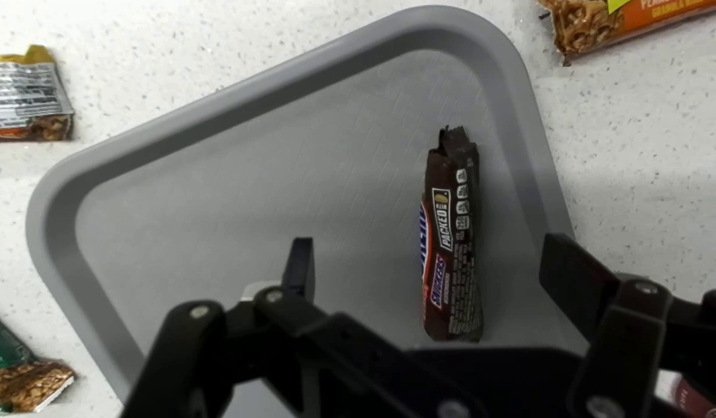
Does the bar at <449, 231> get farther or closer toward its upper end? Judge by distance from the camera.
closer
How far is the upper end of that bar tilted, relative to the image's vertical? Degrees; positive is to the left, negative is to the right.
-2
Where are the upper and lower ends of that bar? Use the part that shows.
<453, 125> and <446, 341>
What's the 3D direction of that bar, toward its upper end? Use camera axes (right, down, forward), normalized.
(-0.03, -0.96, -0.28)
